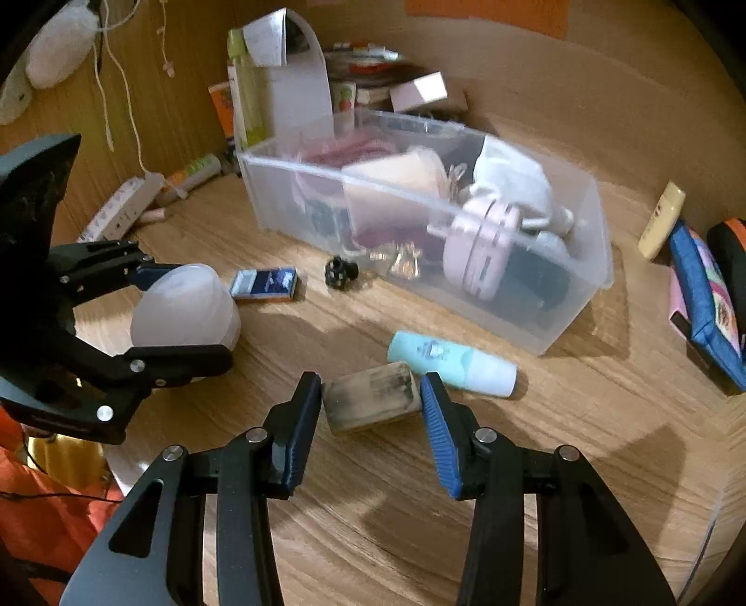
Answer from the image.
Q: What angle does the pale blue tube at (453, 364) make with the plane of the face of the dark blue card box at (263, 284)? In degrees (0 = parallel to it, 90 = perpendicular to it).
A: 0 degrees
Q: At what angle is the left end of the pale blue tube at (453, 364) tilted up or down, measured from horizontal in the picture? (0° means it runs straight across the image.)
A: Up by 20 degrees
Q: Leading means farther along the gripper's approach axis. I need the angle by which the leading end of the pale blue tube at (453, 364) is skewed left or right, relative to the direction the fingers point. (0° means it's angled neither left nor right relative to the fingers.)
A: Left by 67 degrees
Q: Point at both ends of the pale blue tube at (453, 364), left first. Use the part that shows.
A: (390, 340) and (515, 386)
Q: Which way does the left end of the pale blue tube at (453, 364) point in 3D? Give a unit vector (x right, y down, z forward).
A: x=-0.90, y=-0.32, z=0.30
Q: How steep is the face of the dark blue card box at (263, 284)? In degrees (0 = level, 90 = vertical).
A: 1 degree
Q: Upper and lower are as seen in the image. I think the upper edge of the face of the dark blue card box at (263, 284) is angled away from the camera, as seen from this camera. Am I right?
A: Yes
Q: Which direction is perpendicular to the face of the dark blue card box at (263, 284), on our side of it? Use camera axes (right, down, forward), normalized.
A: x=-0.02, y=-0.64, z=-0.77
